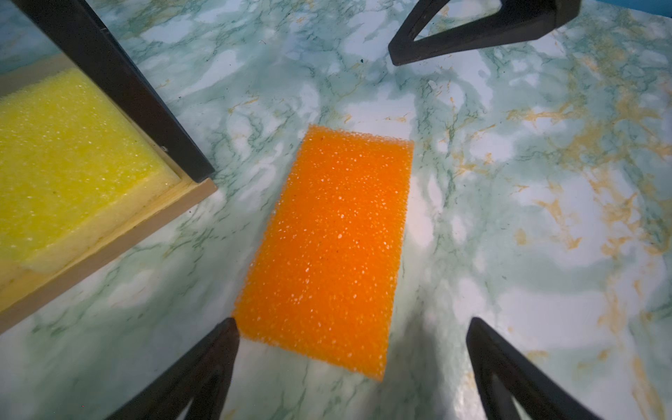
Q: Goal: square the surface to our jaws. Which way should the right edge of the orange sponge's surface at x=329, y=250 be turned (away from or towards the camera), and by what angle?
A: 0 deg
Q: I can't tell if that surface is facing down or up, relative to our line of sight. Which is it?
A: up
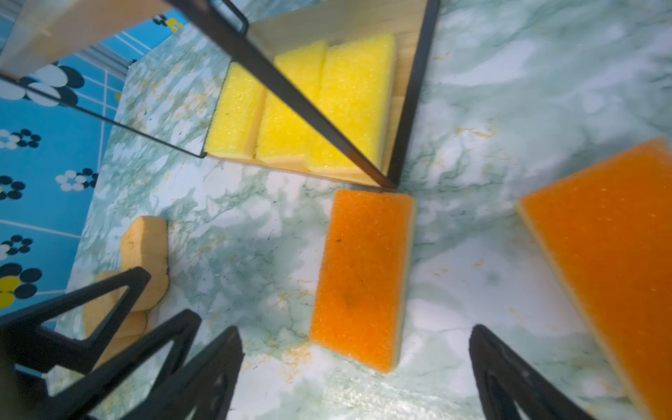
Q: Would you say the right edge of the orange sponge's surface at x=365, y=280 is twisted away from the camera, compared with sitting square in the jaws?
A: no
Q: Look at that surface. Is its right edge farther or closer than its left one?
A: closer
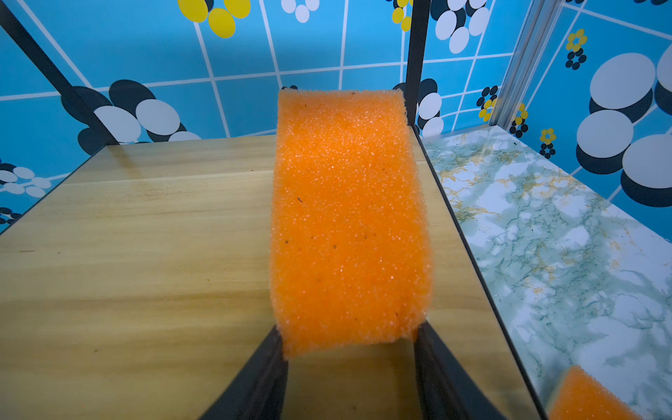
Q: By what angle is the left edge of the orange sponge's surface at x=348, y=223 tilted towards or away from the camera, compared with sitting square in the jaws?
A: towards by 5 deg
